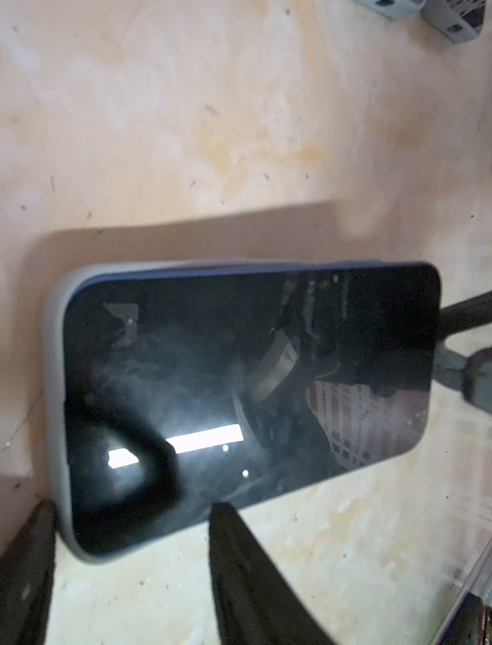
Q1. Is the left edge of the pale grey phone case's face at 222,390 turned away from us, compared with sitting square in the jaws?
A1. No

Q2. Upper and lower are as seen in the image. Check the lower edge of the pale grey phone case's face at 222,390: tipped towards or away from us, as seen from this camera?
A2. Away from us

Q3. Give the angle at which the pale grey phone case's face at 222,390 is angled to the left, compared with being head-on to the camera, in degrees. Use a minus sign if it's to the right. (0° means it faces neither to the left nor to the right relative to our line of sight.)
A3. -39

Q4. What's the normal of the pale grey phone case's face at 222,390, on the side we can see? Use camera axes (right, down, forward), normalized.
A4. (0.66, 0.14, -0.74)

